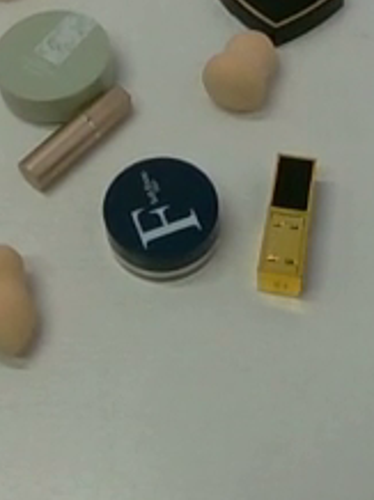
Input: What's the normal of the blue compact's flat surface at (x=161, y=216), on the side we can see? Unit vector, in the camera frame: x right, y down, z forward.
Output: (-0.07, -0.46, -0.88)
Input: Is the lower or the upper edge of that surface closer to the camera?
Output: lower
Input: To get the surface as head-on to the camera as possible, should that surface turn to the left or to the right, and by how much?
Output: turn it right by 6°
